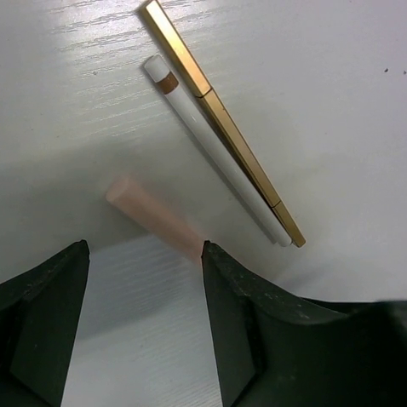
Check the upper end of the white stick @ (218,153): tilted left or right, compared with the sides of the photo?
left
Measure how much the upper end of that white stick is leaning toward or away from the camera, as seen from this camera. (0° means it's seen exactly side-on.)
35° toward
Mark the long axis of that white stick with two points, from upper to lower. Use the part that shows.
(150,58) and (286,247)
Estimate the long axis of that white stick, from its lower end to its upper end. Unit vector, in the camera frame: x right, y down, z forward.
x=-0.52, y=-0.62, z=-0.59
